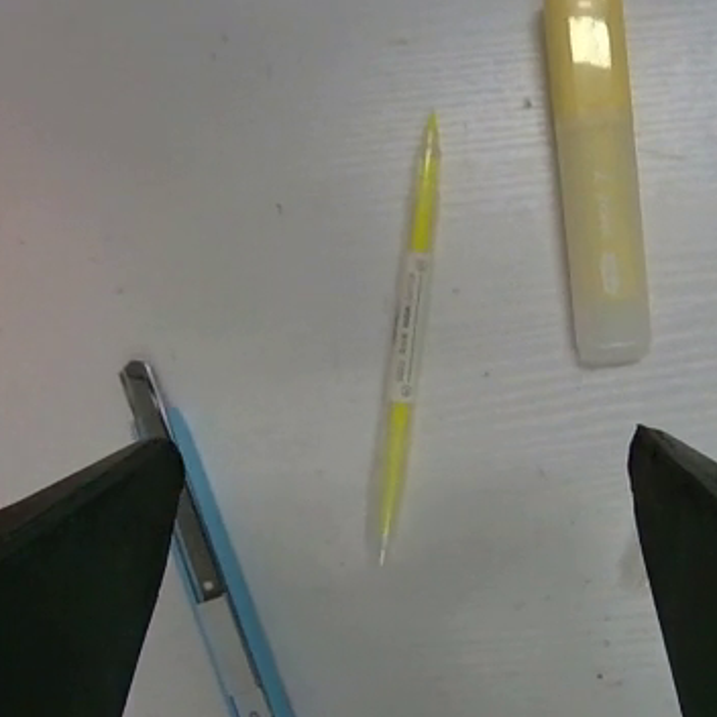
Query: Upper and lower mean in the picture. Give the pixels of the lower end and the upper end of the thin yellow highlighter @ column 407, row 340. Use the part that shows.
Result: column 378, row 565 and column 437, row 115
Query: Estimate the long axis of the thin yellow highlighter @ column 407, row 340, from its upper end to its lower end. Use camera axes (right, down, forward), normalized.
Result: x=-0.12, y=0.99, z=0.07
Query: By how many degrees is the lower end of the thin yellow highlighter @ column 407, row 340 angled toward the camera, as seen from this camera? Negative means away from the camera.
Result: -3
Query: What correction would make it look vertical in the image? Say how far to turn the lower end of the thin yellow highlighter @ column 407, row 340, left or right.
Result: Turn it right by 7°.
